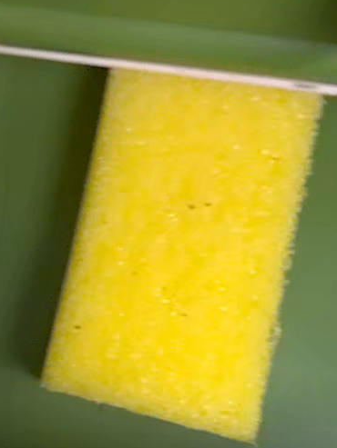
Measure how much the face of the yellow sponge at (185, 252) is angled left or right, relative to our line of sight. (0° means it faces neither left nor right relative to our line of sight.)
right by 11 degrees
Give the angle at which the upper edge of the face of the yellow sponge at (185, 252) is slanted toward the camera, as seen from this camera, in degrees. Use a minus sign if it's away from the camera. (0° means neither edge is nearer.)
-11
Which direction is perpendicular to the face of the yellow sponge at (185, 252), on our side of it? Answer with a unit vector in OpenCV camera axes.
(0.16, -0.23, -0.96)
